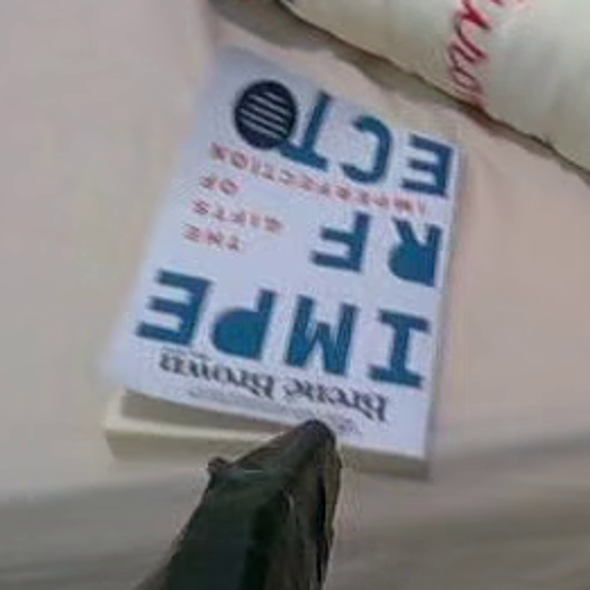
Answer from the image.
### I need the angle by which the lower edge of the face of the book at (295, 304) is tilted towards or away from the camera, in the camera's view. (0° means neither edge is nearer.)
36 degrees towards the camera.

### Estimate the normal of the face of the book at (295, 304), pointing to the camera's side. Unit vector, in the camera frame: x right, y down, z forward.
(0.08, -0.59, -0.80)

